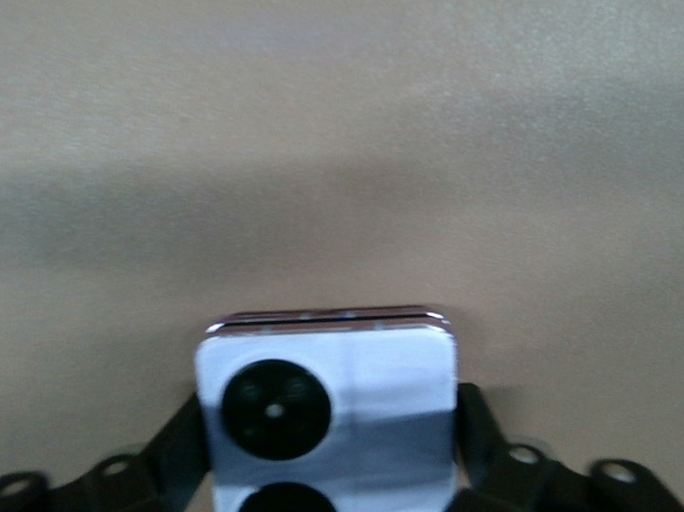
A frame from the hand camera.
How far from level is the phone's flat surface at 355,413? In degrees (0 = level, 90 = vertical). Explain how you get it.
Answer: Normal (right, down, forward): (0.02, 0.21, -0.98)
Up: (-0.04, 0.25, -0.97)
Result: 4 degrees
